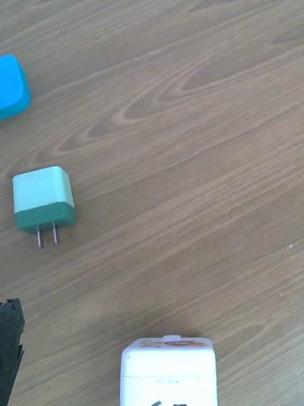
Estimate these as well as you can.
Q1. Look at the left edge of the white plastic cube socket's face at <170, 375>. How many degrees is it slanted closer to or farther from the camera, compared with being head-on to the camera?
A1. 5 deg farther

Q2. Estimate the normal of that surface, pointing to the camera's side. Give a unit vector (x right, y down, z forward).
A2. [-0.14, -0.26, -0.96]

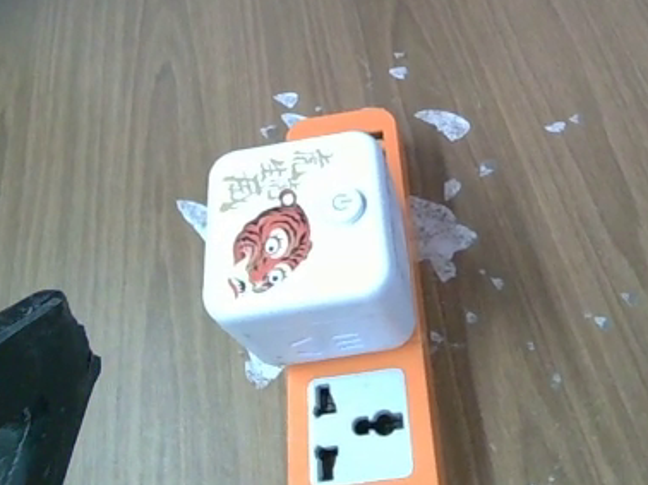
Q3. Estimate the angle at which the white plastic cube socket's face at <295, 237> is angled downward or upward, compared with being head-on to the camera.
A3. 24 deg up

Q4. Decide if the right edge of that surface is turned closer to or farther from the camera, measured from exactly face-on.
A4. closer

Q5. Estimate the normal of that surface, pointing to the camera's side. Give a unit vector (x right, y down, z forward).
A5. [-0.21, -0.38, -0.90]

